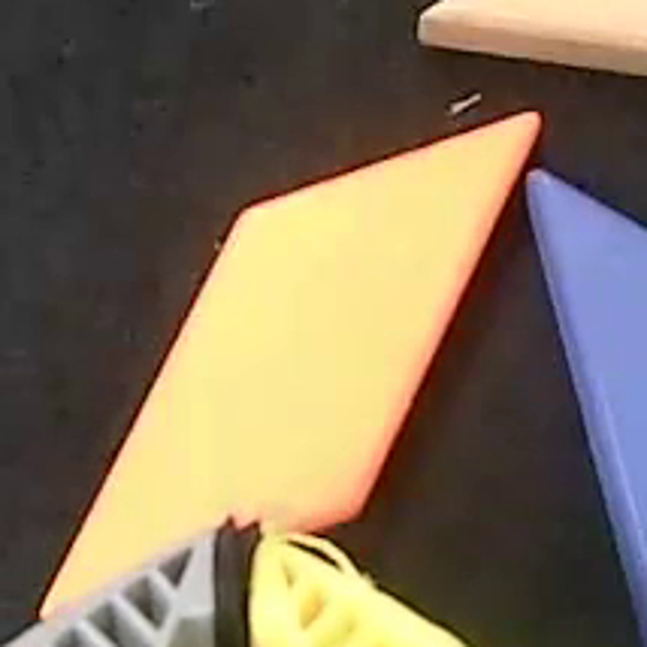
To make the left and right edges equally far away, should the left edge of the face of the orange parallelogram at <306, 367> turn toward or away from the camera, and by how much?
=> turn it toward the camera by 4 degrees
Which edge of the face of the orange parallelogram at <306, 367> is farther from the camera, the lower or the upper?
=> upper
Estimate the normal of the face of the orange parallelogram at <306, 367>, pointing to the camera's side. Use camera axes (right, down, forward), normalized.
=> [-0.05, -0.23, -0.97]
